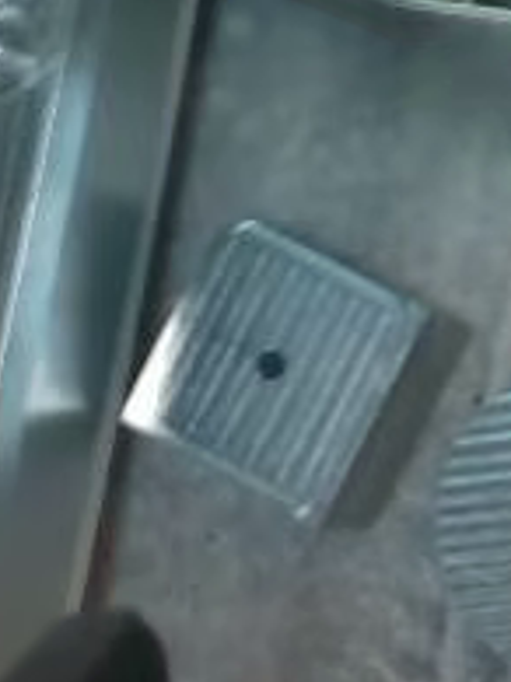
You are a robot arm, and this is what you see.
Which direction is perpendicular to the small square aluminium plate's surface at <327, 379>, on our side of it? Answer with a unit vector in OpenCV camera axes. [-0.39, -0.03, -0.92]
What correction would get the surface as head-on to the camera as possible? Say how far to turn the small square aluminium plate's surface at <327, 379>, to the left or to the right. turn it right by 21 deg
